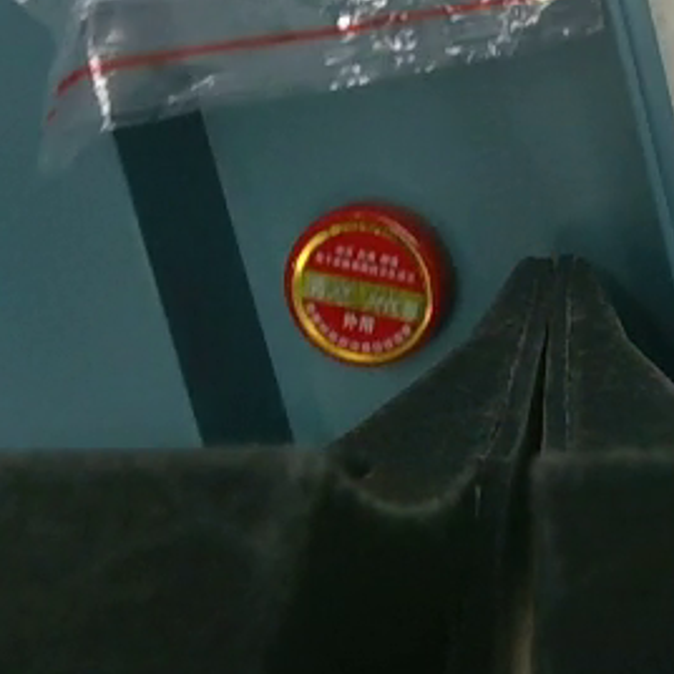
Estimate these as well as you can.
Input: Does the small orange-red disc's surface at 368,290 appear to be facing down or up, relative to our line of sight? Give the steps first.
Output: Normal (right, down, forward): (-0.41, 0.21, -0.89)
Result: Down.
